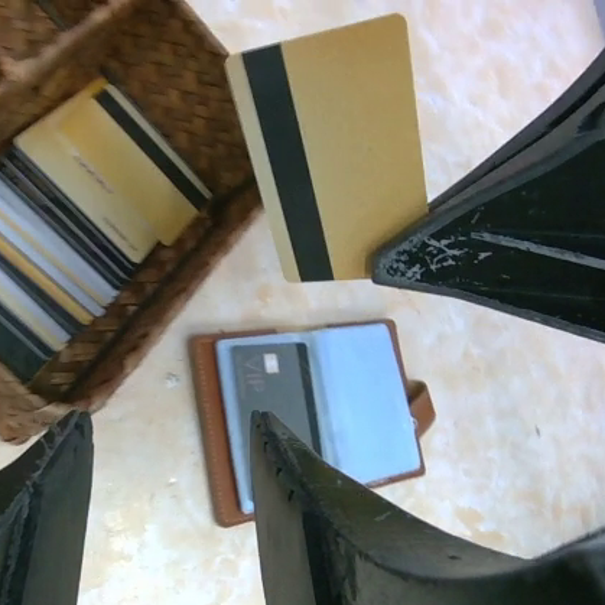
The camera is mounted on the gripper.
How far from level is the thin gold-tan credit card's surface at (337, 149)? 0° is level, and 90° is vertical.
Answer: 73°
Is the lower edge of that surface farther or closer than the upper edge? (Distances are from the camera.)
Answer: farther
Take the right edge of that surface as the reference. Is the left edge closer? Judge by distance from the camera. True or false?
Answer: false
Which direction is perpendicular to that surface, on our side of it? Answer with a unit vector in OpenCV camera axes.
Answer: (-0.21, 0.61, -0.77)
